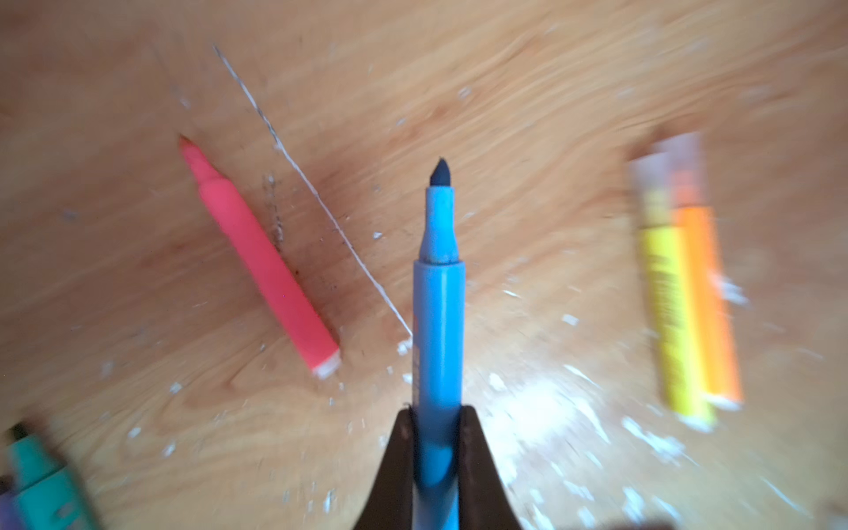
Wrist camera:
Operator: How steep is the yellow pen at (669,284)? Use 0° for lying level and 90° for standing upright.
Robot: 1 degree
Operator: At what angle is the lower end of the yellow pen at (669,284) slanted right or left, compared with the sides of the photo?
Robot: Right by 10 degrees
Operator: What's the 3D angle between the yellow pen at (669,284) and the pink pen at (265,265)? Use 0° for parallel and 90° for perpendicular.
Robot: 24 degrees
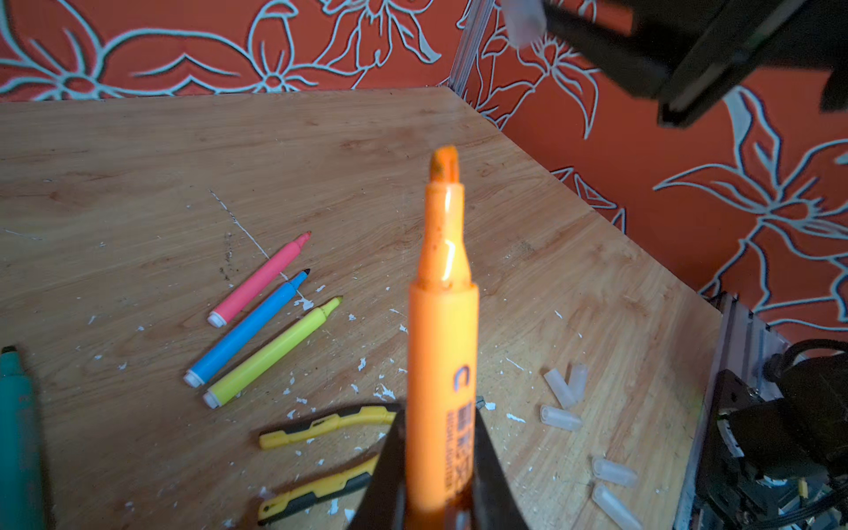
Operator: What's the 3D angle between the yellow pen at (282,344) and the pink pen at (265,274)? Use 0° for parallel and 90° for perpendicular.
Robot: 15 degrees
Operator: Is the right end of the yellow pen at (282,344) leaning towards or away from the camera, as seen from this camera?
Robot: Away from the camera
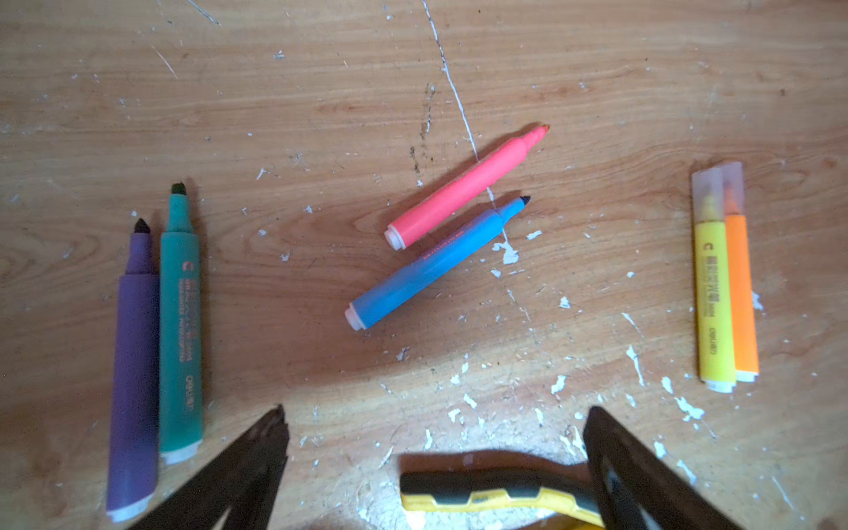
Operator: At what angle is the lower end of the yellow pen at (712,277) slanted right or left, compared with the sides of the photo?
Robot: Right by 3 degrees
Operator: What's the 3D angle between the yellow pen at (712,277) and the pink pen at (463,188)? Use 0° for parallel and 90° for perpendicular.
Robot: 46 degrees
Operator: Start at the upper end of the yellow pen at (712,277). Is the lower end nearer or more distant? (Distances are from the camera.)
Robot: Nearer
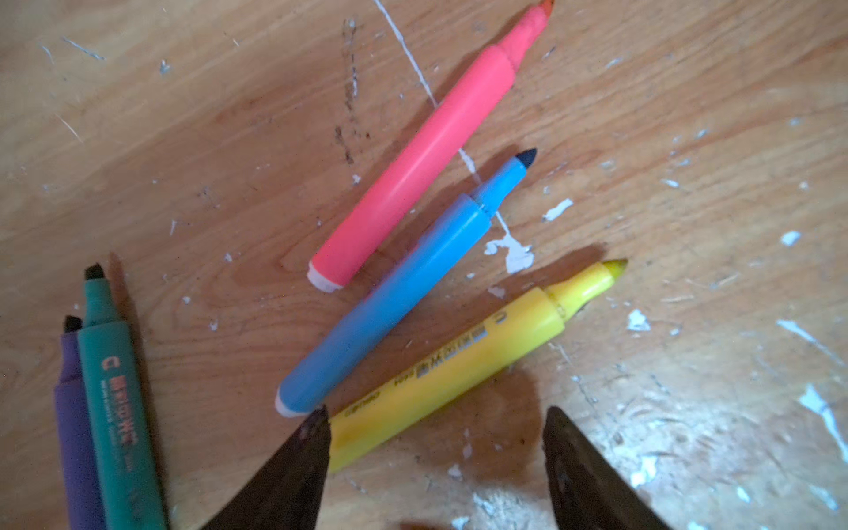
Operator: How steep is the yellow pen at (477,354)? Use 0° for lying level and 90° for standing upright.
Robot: 0 degrees
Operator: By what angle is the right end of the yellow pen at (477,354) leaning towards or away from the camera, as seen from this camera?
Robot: Towards the camera by 12 degrees
